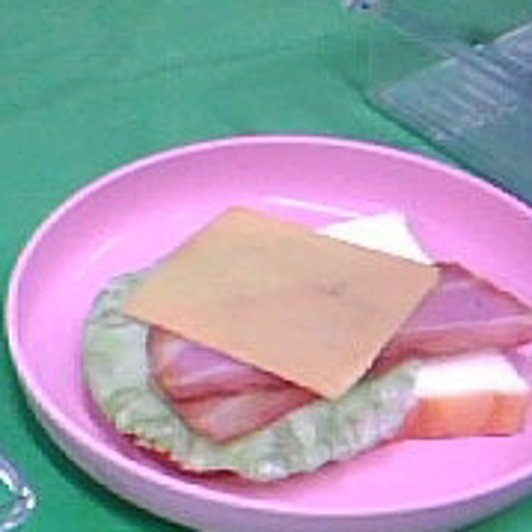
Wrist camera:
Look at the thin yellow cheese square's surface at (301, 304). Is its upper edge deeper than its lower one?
yep
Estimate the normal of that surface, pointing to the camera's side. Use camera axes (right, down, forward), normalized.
(0.11, -0.78, -0.62)
